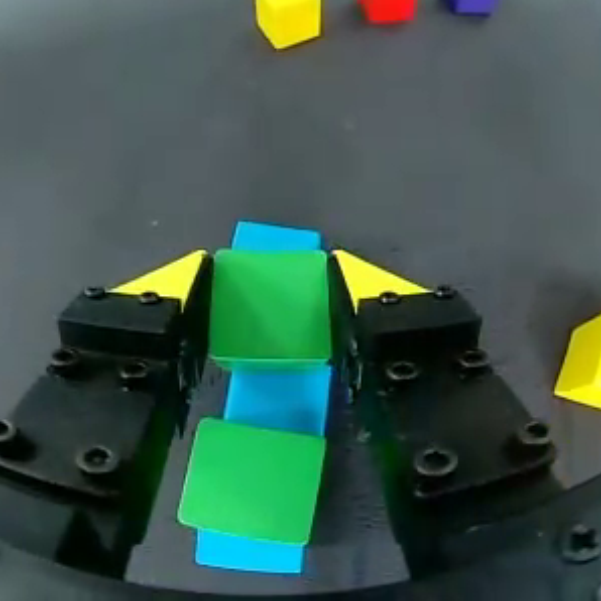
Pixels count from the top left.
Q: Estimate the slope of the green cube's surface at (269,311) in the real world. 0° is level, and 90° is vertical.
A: 1 degree
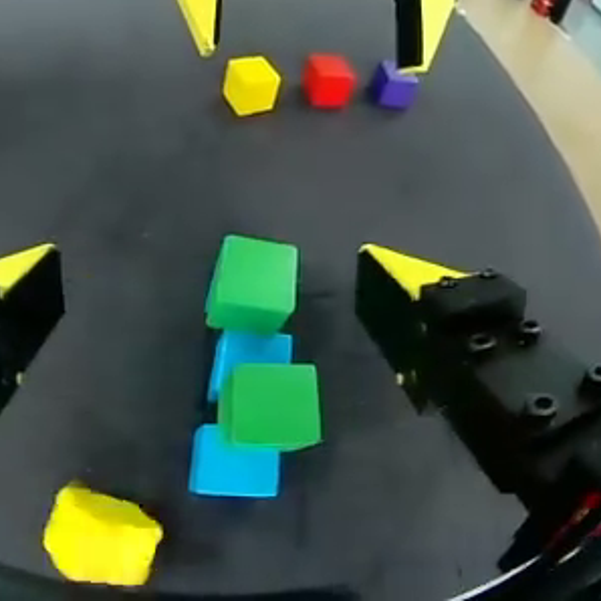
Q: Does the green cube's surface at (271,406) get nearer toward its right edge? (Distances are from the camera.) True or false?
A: False
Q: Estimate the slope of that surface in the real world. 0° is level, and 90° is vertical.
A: 1 degree
